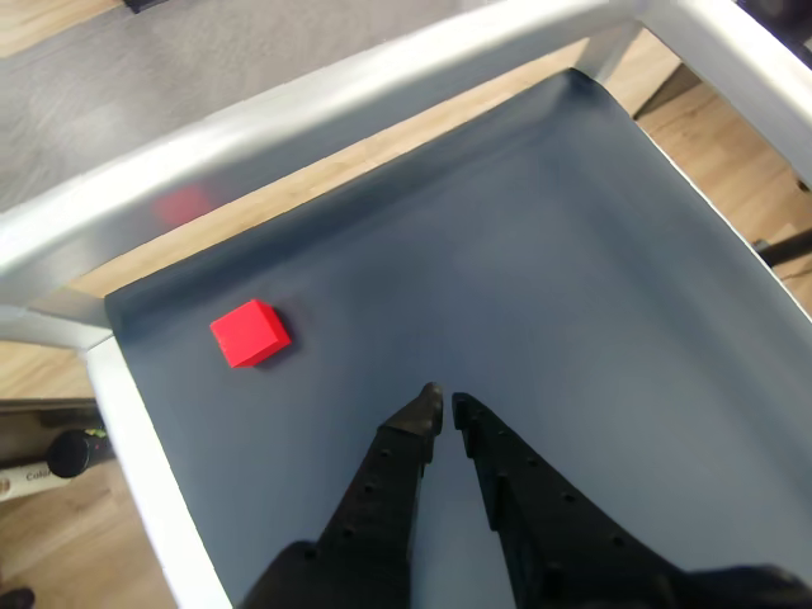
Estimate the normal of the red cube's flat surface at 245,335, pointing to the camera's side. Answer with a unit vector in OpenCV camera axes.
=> [0.08, -0.17, -0.98]
